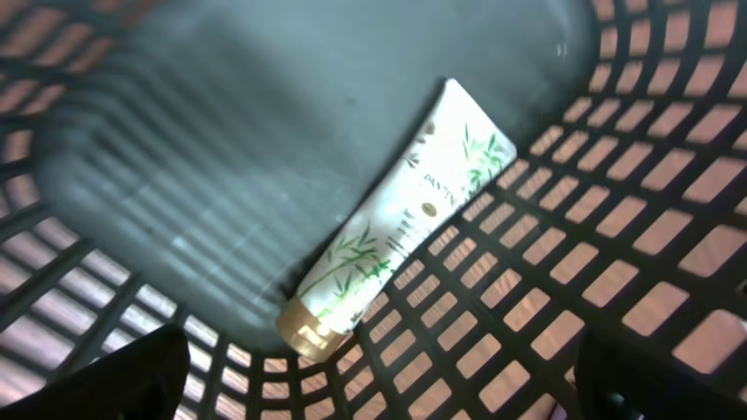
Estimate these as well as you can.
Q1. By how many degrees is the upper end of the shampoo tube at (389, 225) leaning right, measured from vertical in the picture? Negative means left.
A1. 40

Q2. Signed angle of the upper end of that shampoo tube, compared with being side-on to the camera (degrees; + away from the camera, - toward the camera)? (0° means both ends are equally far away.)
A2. 3

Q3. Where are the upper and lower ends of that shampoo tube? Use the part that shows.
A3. (489, 106) and (290, 344)

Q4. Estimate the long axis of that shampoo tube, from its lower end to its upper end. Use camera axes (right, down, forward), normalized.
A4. (0.64, -0.76, 0.05)

